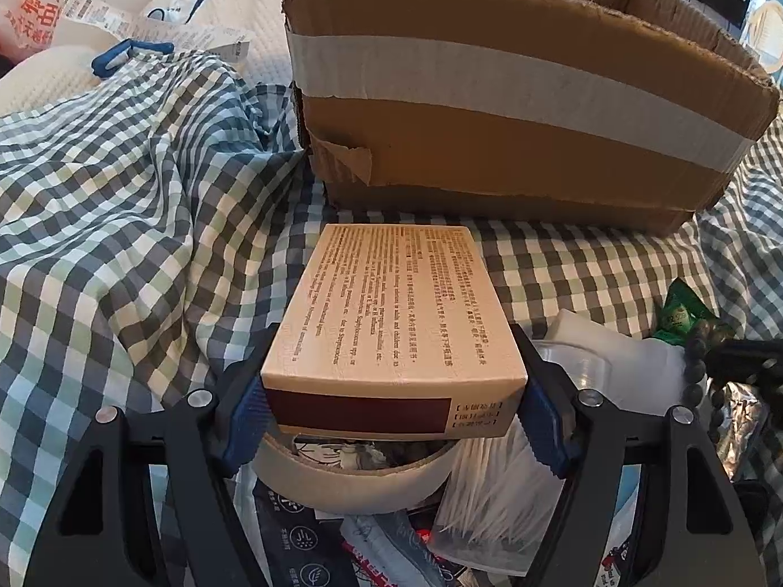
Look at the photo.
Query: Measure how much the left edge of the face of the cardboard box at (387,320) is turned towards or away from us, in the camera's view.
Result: Towards us by 1°.
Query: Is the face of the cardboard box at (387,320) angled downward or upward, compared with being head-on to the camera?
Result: Upward.
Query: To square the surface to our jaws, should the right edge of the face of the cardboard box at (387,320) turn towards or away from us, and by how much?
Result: Turn it towards us by 1°.
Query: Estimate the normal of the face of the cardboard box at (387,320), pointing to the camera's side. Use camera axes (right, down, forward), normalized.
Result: (0.02, -0.83, -0.56)
